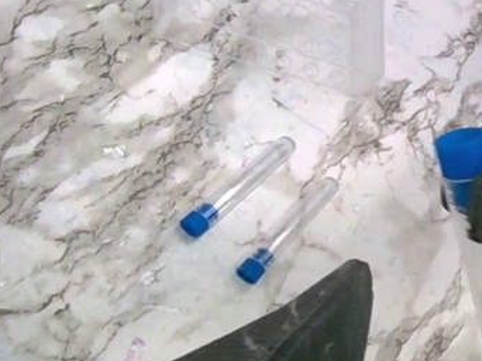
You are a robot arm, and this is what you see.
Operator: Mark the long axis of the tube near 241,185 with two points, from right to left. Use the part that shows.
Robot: 291,139 and 187,233
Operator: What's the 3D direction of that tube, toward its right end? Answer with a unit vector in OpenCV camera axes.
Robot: x=0.62, y=-0.60, z=0.51
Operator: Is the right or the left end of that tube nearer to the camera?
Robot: left
